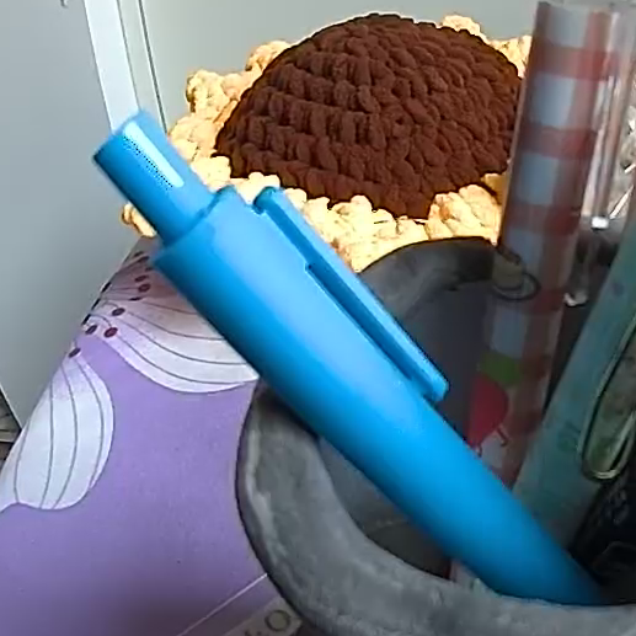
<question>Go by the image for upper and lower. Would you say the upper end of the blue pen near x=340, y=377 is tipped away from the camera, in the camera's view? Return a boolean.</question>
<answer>False</answer>
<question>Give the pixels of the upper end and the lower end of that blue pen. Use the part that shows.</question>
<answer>x=120, y=125 and x=578, y=616</answer>
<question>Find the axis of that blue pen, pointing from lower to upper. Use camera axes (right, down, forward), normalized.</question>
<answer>x=-0.63, y=-0.70, z=-0.33</answer>
